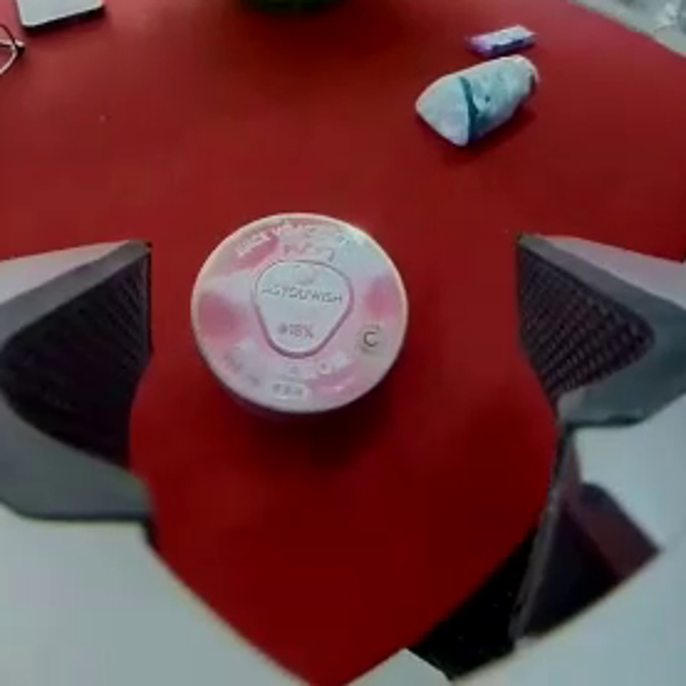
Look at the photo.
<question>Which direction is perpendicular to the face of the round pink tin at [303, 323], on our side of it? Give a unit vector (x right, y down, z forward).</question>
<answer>x=0.08, y=-0.28, z=-0.96</answer>
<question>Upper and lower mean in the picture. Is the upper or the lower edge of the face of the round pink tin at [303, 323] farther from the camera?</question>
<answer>the upper edge</answer>
